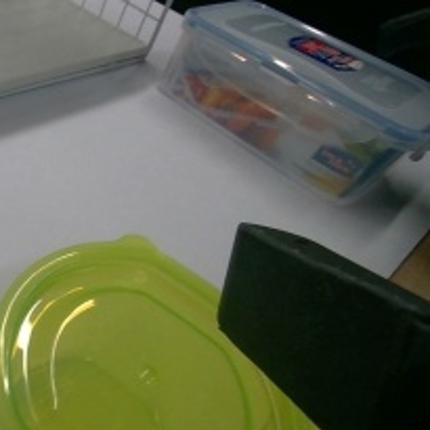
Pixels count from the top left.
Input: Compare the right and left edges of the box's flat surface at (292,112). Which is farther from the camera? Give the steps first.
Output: Normal (right, down, forward): [-0.50, 0.38, -0.78]
Result: left
